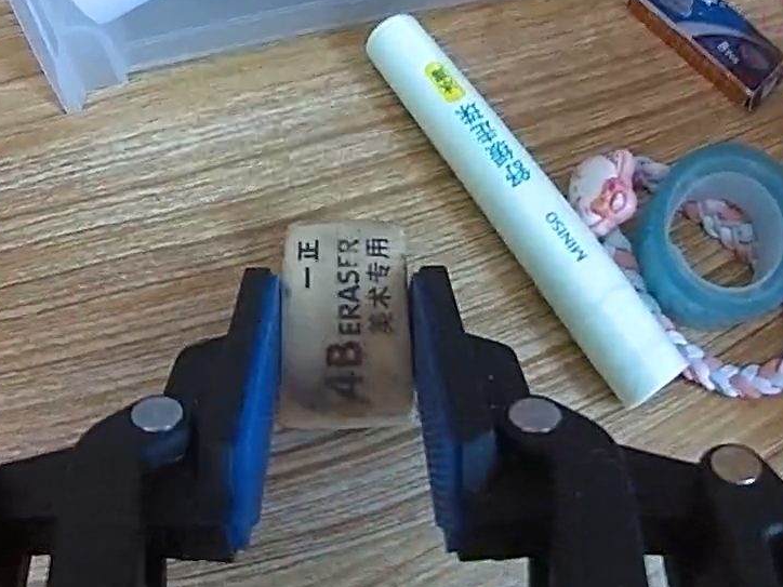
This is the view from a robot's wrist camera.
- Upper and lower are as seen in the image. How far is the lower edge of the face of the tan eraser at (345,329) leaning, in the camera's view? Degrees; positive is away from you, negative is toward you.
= -12
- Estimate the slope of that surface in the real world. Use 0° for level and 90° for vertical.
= 6°
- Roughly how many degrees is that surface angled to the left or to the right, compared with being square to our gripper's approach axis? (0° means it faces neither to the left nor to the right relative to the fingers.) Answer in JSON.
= {"direction": "left", "degrees": 1}
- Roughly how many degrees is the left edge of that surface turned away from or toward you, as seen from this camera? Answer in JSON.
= {"direction": "none", "degrees": 0}
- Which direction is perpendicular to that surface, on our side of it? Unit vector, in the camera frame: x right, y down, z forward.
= [0.06, -0.27, -0.96]
